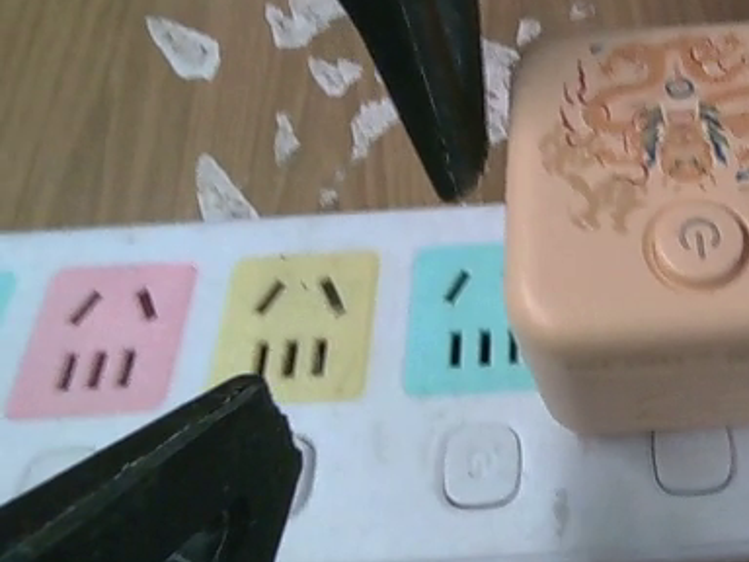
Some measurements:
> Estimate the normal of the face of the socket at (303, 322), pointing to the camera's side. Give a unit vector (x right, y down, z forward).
x=-0.30, y=-0.38, z=-0.87
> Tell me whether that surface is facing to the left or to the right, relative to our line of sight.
Left
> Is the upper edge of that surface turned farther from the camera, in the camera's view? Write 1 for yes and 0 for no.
1
